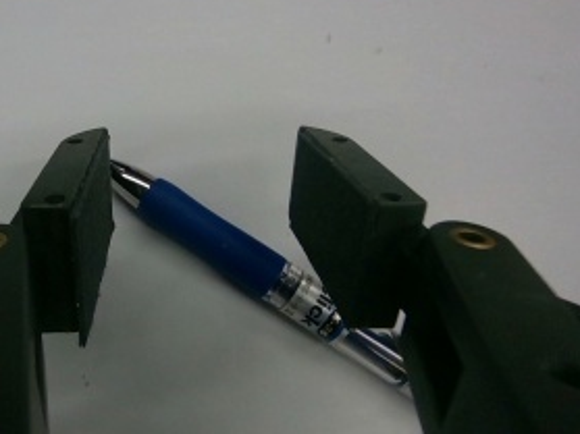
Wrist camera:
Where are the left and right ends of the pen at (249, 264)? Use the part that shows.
(108, 166) and (416, 381)
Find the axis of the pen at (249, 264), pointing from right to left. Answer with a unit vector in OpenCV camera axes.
[-0.82, -0.56, -0.07]
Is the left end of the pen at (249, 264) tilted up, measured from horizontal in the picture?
yes
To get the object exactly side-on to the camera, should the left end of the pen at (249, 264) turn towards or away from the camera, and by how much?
turn it away from the camera by 4°
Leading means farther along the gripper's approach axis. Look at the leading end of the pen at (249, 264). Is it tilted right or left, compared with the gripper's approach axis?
left
